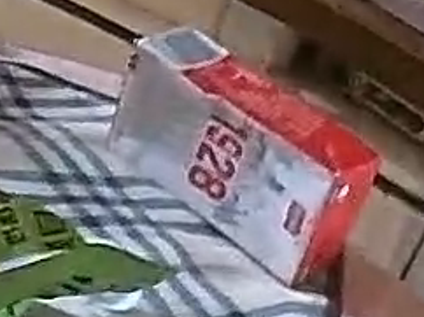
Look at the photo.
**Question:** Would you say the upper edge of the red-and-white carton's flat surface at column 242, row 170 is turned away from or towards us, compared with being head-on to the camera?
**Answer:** towards

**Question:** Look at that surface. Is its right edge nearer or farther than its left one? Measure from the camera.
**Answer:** nearer

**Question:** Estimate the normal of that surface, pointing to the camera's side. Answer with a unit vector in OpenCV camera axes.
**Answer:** (-0.57, 0.25, -0.78)

